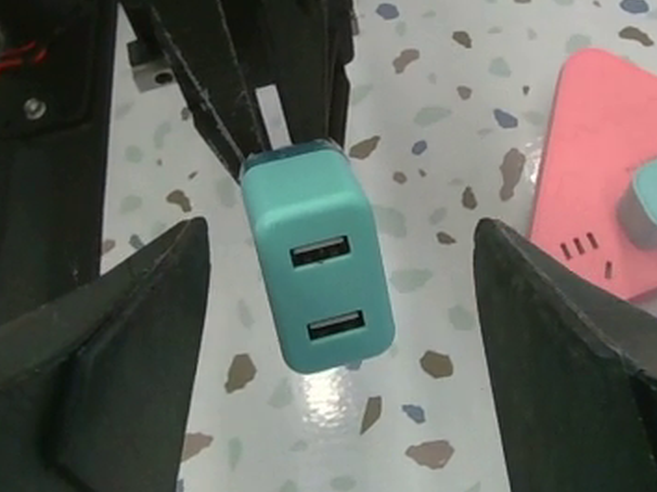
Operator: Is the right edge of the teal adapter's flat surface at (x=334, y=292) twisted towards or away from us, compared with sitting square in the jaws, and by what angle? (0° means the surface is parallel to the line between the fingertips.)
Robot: Away by 9°
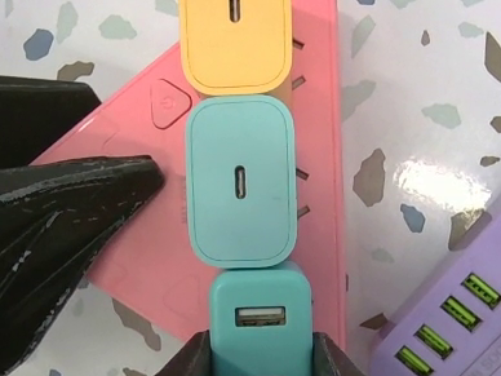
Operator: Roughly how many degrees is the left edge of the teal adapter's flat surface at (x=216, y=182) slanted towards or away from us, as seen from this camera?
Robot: Away by 10°
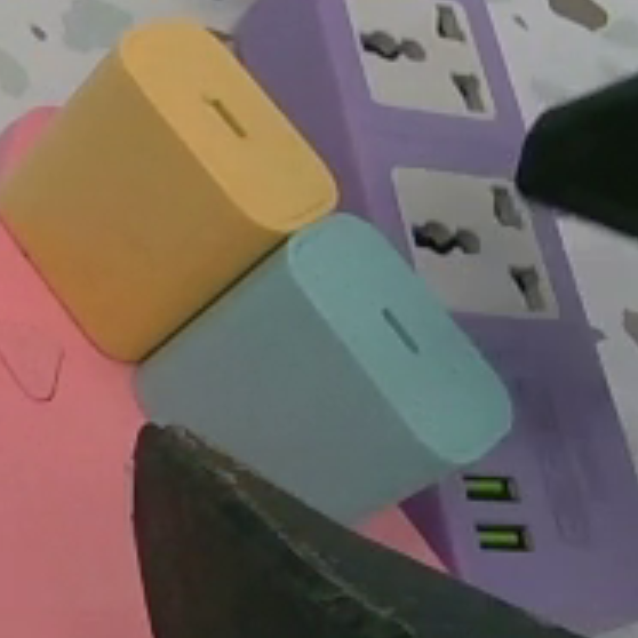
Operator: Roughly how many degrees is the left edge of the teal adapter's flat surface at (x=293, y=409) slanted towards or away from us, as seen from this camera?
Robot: Away by 28°
